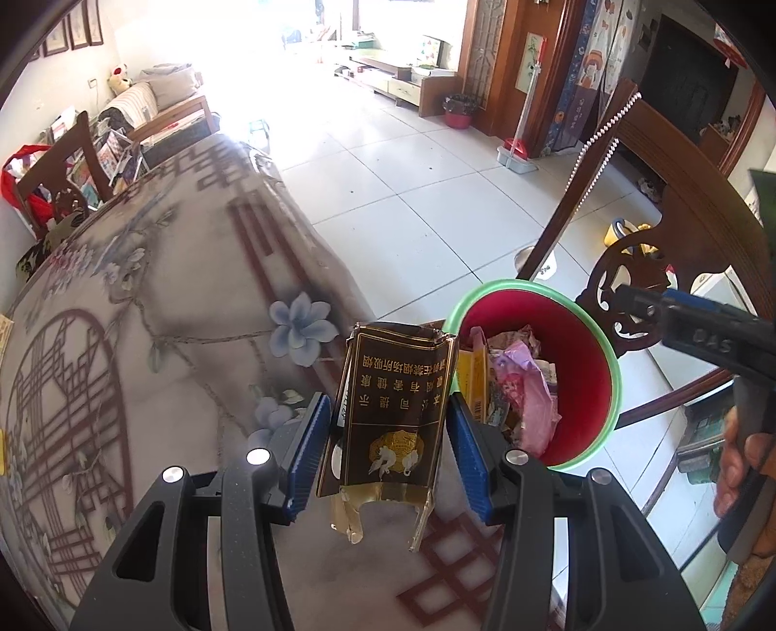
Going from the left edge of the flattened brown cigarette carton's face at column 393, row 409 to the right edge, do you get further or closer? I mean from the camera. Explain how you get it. Normal (right, down, forward): [0.20, -0.24, -0.95]
Result: further
